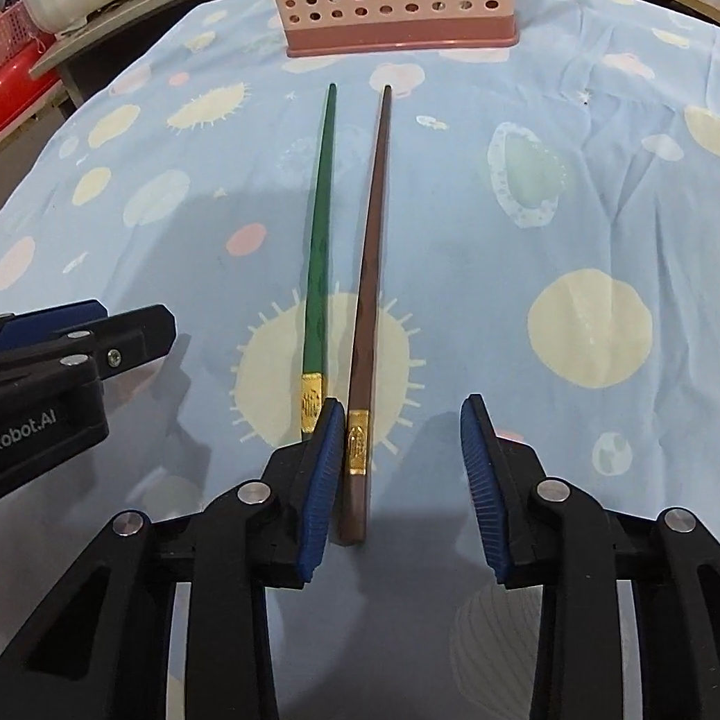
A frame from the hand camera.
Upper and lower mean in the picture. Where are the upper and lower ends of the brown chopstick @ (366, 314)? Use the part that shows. (388, 85) and (353, 544)
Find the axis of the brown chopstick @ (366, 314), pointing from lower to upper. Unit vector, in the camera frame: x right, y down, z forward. [0.07, -0.89, 0.45]
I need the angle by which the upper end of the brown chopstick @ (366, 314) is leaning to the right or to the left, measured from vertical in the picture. to the right by 4°
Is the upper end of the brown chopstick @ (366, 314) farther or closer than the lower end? farther
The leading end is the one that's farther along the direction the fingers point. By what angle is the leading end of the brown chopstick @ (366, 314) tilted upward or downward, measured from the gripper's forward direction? upward by 41°
